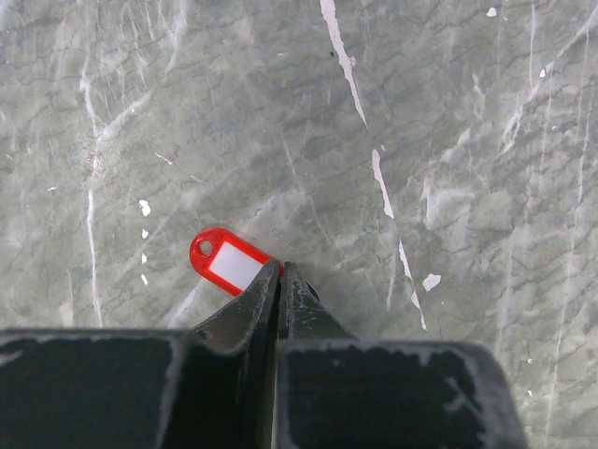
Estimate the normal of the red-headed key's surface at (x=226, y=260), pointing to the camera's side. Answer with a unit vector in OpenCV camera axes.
[0.00, 0.00, -1.00]
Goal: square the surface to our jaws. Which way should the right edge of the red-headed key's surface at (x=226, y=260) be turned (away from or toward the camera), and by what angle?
Turn it toward the camera by 1 deg
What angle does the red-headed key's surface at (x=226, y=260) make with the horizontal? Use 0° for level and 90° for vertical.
4 deg
